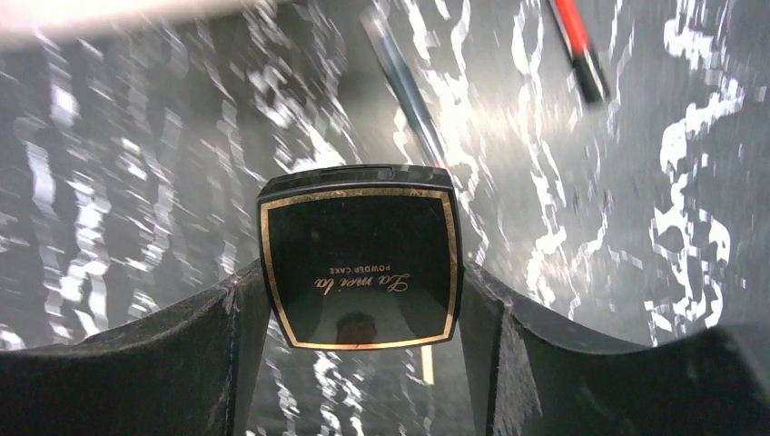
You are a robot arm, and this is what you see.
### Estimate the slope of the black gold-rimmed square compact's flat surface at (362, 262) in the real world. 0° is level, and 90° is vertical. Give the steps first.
Normal (right, down, forward): (-0.01, 0.26, -0.96)
Up: (-0.14, 0.14, -0.98)
Result: 10 degrees

